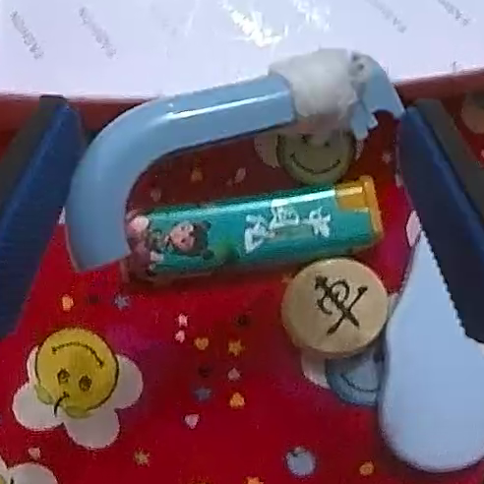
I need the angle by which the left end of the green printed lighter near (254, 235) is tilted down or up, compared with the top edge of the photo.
7 deg down
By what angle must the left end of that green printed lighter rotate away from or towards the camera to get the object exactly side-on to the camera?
Turn it 3 deg away from the camera
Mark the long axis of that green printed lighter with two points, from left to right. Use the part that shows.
(126, 247) and (381, 215)
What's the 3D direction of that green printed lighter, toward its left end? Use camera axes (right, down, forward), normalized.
[-0.99, 0.12, -0.03]
